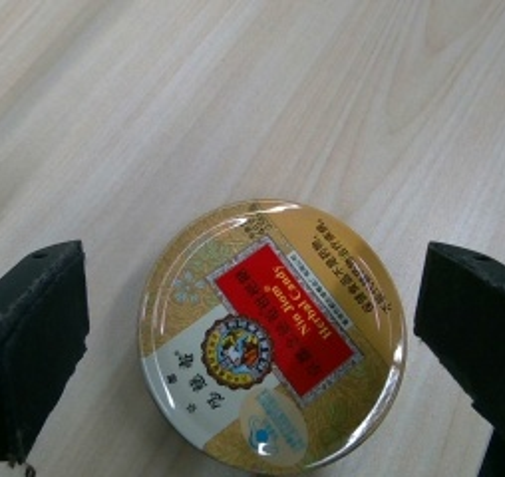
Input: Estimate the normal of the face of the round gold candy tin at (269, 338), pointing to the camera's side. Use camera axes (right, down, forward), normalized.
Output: [0.14, -0.29, -0.95]
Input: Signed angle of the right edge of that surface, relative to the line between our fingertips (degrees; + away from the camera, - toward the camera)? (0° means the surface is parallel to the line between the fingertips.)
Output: 3
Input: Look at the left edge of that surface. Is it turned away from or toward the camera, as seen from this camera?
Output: Toward the camera.
